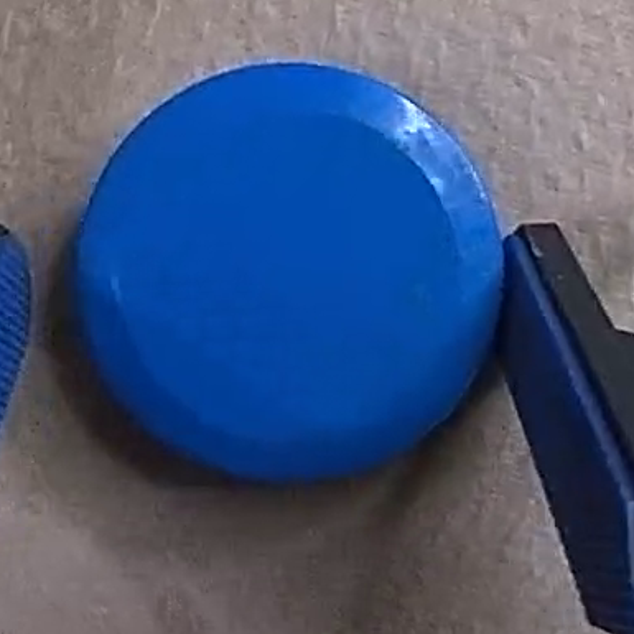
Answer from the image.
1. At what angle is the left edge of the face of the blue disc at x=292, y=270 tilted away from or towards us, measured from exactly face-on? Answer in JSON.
{"direction": "away", "degrees": 2}
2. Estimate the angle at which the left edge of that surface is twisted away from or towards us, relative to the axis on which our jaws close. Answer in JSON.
{"direction": "away", "degrees": 5}
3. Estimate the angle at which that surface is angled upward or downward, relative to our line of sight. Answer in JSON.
{"direction": "down", "degrees": 4}
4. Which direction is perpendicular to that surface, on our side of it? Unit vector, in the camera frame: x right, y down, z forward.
[-0.02, 0.12, -0.99]
